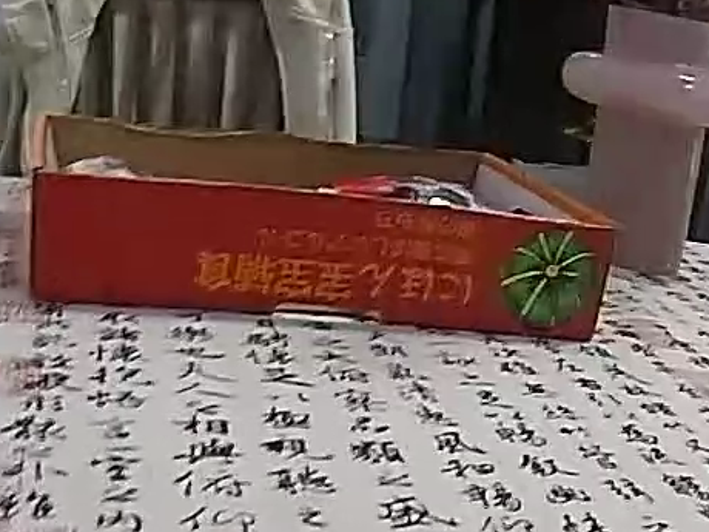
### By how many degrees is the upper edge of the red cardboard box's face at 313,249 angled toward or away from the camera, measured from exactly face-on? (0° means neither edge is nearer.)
Toward the camera by 17°.

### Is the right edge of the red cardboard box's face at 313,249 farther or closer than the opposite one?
Farther.

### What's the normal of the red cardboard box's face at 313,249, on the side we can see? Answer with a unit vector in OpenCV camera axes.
[0.23, 0.30, -0.93]

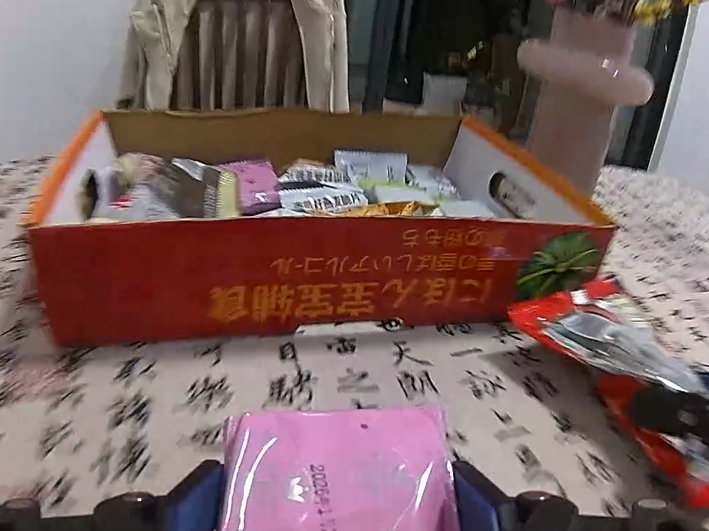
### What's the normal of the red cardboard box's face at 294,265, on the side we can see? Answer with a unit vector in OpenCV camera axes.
[0.26, 0.54, -0.80]

